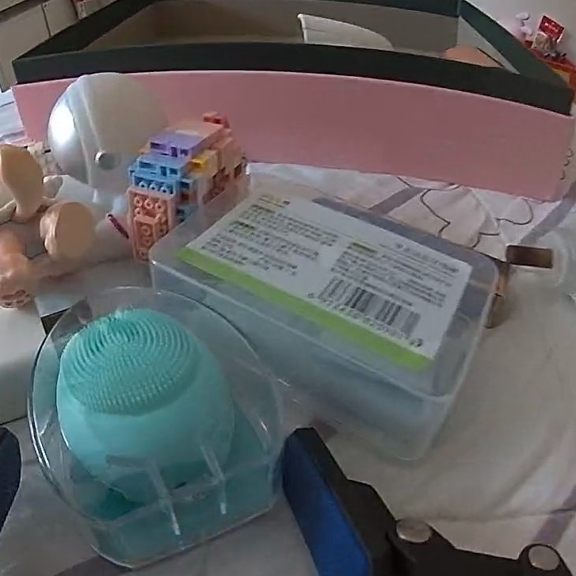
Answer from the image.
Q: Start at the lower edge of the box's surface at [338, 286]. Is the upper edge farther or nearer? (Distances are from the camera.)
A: farther
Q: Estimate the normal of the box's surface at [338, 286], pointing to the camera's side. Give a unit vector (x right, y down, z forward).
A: (0.05, -0.72, -0.69)
